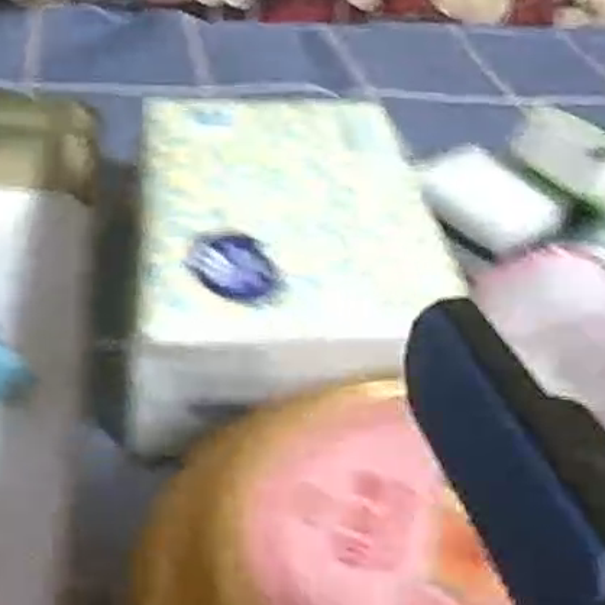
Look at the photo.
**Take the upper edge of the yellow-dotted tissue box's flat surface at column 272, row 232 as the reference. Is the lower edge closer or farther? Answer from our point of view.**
Closer.

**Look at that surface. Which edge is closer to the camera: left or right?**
The left edge.

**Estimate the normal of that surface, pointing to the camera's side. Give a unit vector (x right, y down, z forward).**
(0.15, -0.74, -0.65)

